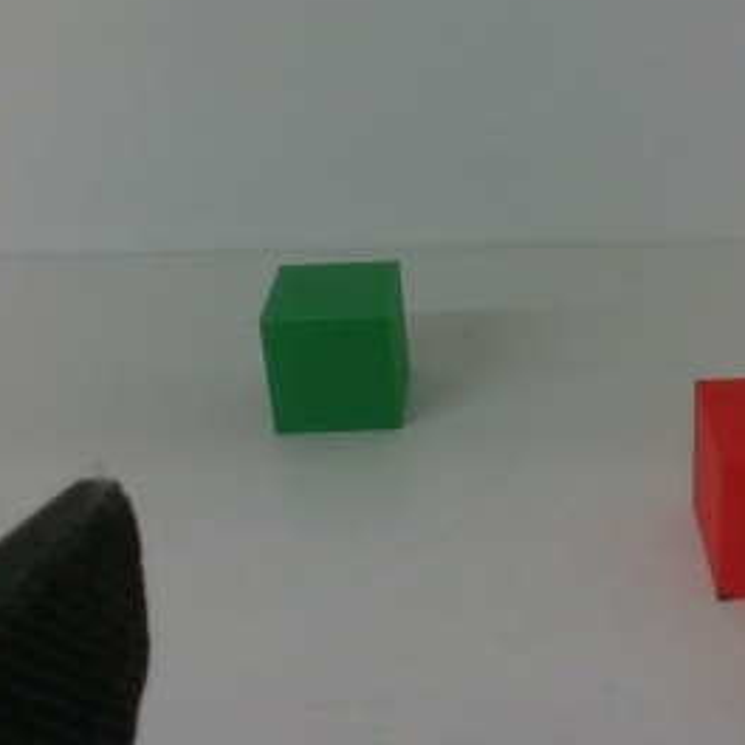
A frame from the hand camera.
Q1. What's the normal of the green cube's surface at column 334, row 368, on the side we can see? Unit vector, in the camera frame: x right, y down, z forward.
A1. x=-0.06, y=0.49, z=-0.87

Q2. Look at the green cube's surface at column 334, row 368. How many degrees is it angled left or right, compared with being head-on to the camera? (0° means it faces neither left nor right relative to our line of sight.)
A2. 6 degrees left

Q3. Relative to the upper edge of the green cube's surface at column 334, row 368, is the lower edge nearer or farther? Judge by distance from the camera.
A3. Farther

